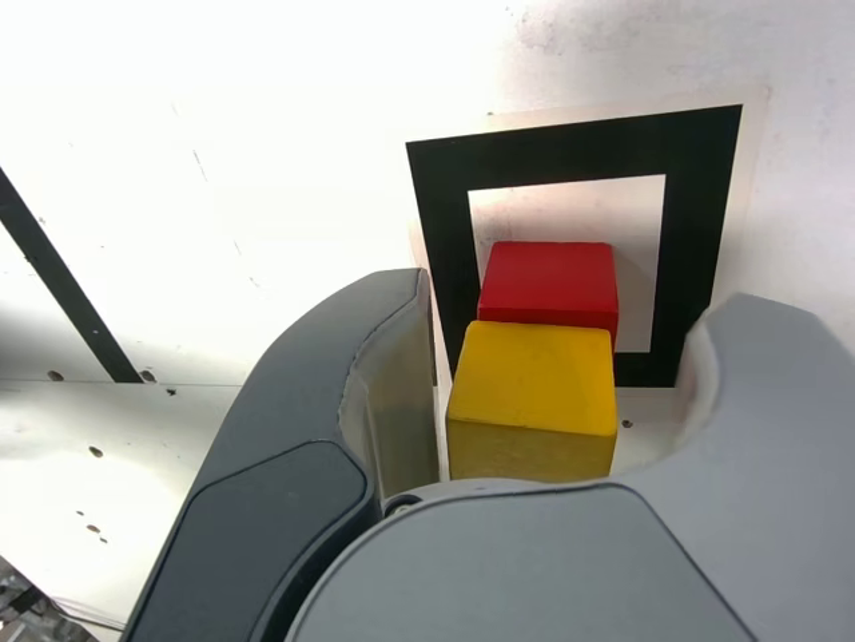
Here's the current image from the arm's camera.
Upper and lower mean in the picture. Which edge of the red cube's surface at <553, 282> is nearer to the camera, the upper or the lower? lower
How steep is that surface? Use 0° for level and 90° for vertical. 89 degrees
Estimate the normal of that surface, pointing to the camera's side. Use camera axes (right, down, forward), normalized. (-0.11, -0.80, -0.59)
